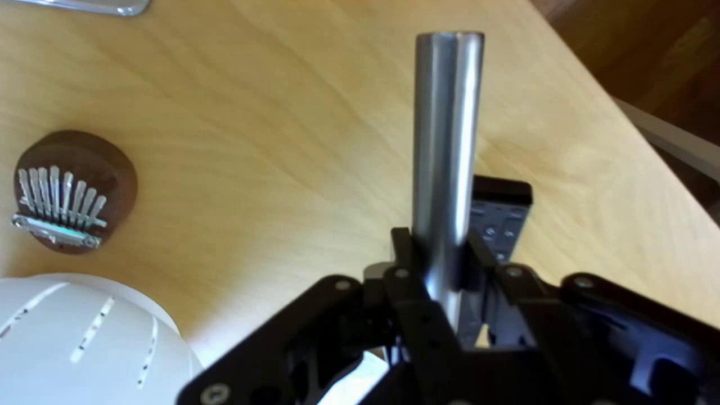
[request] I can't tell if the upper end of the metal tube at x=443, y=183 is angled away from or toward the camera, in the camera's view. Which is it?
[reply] toward the camera
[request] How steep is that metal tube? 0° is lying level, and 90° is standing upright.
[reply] 9°
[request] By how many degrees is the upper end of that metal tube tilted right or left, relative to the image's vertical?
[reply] right by 1°
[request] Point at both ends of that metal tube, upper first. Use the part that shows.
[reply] x=447, y=32 and x=440, y=328
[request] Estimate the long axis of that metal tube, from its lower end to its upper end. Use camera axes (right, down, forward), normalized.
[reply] (-0.05, -0.93, -0.38)
